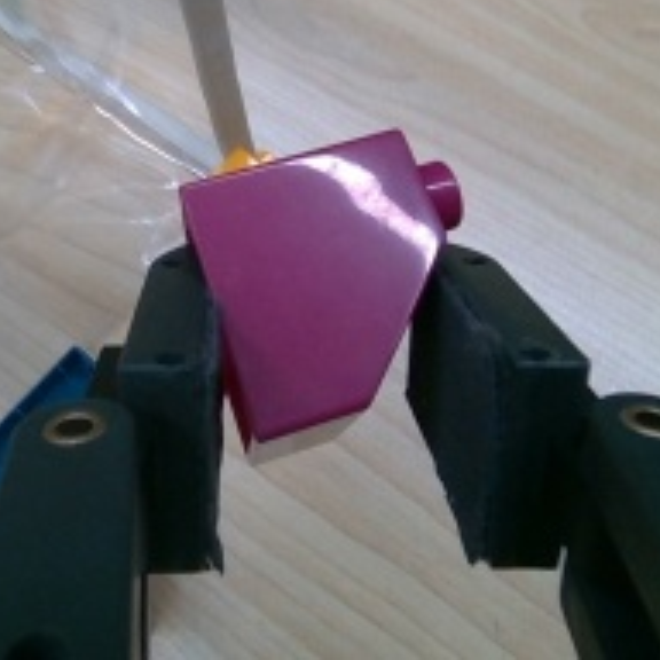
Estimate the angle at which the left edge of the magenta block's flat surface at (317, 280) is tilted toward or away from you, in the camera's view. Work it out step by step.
Normal (right, down, forward): x=0.14, y=-0.19, z=-0.97
Result: toward by 7 deg
